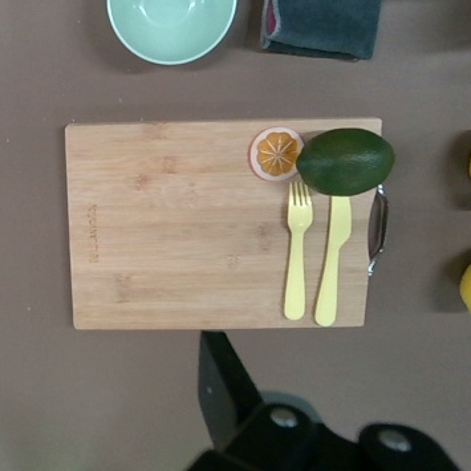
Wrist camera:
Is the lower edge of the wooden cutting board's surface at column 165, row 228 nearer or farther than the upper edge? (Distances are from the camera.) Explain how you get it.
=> Normal (right, down, forward): [0.21, 0.36, -0.91]
Result: farther
